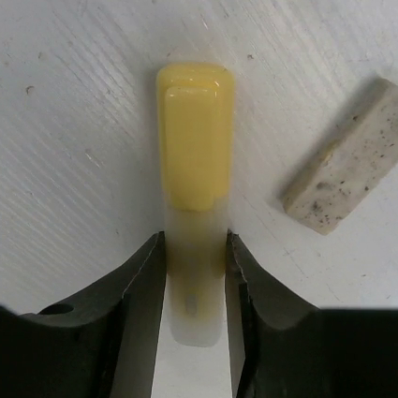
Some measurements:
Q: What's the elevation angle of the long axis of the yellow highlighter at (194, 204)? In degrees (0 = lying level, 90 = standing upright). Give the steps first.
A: Ends: upper (193, 63); lower (197, 346)
Axis, lower to upper (right, down, forward): [-0.01, -0.85, -0.52]
Up: [-0.02, 0.50, -0.87]
Result: 2 degrees
